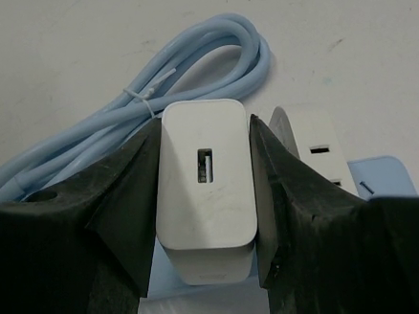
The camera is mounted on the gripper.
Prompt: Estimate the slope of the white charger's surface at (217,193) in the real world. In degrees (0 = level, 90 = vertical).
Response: 7°

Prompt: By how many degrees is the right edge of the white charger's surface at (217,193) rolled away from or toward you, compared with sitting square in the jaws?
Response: Away by 4°

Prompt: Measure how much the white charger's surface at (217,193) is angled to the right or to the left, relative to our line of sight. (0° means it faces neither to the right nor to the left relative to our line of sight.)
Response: Right by 3°

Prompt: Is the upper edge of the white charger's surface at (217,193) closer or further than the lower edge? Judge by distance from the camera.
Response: Further

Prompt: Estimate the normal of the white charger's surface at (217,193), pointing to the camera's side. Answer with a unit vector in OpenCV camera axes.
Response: [0.04, -0.39, -0.92]

